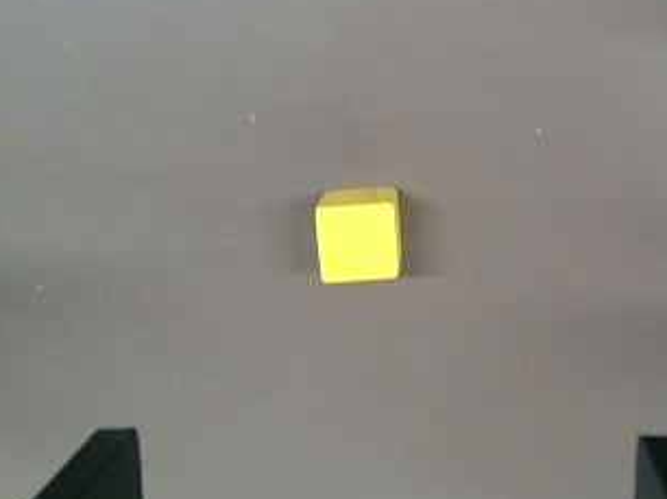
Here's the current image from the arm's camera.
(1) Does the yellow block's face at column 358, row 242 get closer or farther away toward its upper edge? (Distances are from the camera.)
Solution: Closer.
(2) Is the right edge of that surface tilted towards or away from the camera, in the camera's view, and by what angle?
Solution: 6° towards.
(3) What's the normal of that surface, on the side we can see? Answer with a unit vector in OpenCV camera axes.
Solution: x=-0.13, y=0.27, z=-0.95
